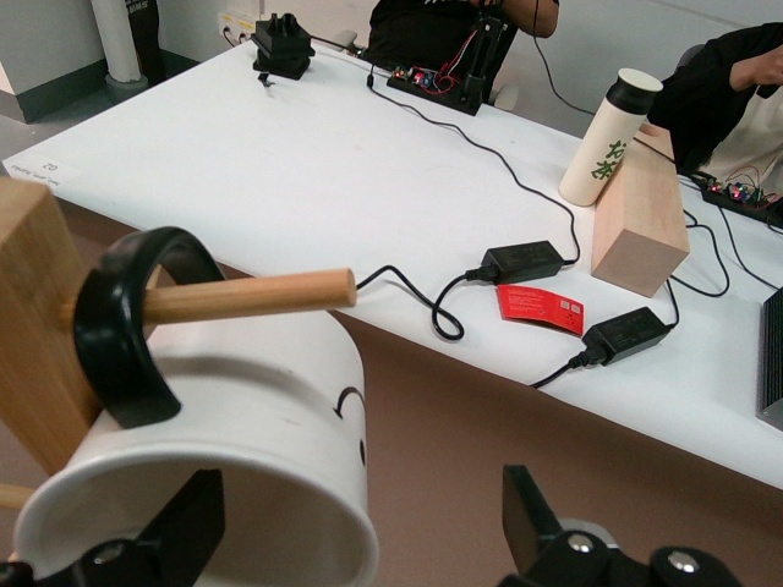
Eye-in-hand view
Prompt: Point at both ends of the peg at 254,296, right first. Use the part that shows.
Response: 354,285 and 143,308

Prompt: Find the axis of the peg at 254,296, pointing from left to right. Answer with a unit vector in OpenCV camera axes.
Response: [0.97, -0.10, -0.20]

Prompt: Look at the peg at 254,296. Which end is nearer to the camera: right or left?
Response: Right

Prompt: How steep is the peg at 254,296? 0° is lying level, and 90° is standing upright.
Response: 24 degrees

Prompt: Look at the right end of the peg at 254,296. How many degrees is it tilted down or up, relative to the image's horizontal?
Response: Up by 6 degrees

